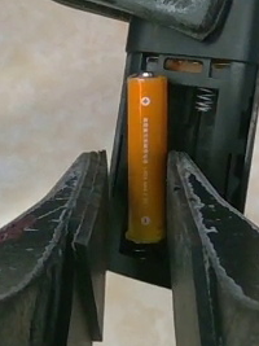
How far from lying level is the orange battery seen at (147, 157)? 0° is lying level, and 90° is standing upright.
37°
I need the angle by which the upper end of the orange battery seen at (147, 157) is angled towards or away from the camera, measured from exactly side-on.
towards the camera by 8°
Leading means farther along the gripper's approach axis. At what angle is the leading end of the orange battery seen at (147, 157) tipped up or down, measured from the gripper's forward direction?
up by 41°
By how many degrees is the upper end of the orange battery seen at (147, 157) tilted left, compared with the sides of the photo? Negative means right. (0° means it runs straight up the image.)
0
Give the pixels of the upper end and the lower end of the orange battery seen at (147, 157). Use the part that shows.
(147, 73) and (146, 244)
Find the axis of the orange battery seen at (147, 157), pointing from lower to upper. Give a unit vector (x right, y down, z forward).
(0.00, -0.99, -0.16)
